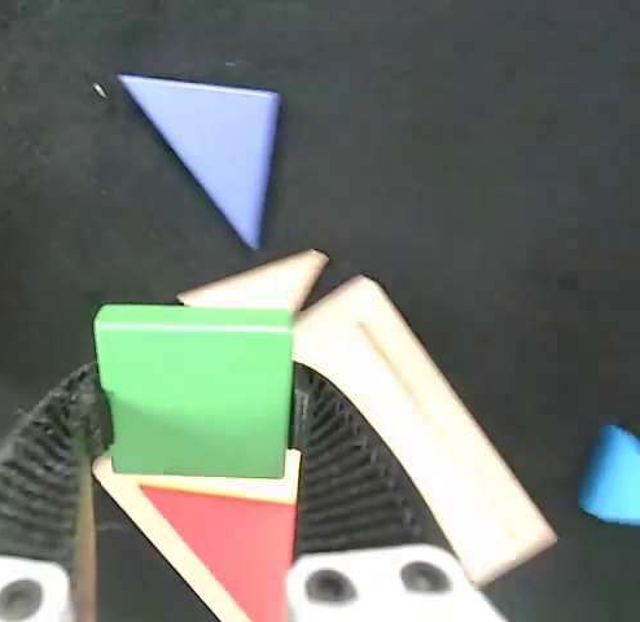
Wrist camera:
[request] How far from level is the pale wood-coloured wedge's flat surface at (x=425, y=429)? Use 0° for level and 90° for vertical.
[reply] 2°
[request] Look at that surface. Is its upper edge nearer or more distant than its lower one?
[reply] nearer
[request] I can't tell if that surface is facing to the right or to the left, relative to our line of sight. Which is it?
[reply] right
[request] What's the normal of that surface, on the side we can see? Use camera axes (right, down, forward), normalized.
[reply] (0.13, 0.25, -0.96)
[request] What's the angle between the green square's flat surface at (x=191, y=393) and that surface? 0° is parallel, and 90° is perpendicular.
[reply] 9°
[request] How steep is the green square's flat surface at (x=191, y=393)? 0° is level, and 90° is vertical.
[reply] 10°
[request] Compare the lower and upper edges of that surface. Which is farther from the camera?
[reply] lower
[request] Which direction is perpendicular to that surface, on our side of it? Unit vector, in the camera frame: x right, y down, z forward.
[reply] (0.13, 0.40, -0.91)
